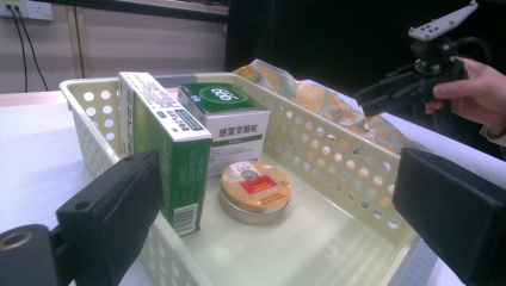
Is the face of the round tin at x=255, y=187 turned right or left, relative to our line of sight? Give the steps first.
Normal (right, down, forward): x=0.19, y=-0.82, z=-0.54
Result: Right
